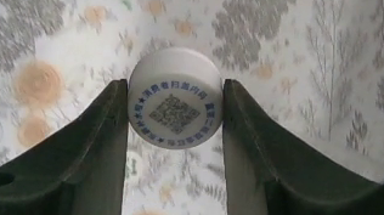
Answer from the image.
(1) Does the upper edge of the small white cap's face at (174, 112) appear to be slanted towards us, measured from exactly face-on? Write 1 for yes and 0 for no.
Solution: 1
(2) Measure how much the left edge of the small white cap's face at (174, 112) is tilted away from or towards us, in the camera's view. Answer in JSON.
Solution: {"direction": "towards", "degrees": 1}
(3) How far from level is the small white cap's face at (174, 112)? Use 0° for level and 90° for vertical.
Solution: 35 degrees
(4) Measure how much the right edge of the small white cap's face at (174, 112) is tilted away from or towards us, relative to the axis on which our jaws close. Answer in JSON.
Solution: {"direction": "away", "degrees": 2}
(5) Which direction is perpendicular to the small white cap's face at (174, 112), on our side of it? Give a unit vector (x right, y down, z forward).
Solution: x=0.04, y=0.63, z=-0.78
